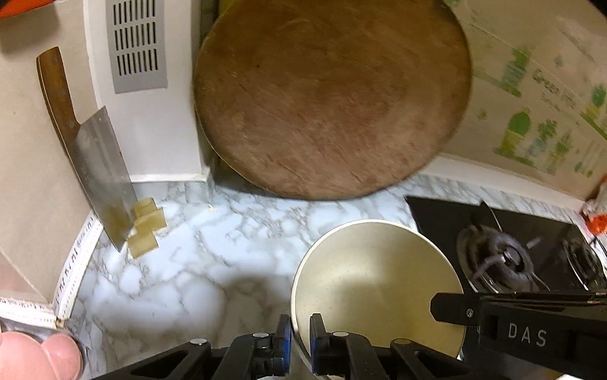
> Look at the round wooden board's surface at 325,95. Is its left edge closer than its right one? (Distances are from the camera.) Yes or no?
Yes.
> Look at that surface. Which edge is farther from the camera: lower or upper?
Lower.
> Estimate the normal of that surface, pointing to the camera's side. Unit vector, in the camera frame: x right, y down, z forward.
(0.13, 0.67, -0.73)
